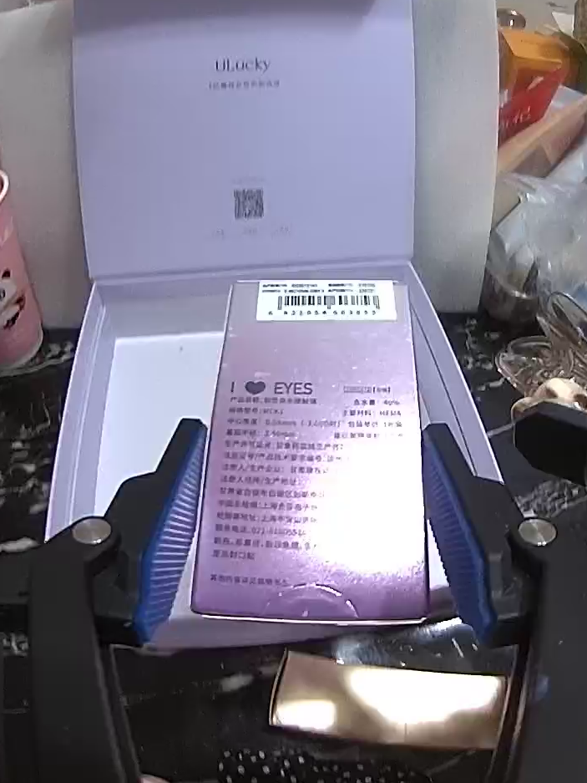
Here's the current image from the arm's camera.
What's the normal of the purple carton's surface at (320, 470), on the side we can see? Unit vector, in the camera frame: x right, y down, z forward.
[-0.03, -0.47, -0.88]

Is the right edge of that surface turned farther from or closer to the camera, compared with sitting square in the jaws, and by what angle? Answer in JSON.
{"direction": "closer", "degrees": 1}

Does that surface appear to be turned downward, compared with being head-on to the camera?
Nope.

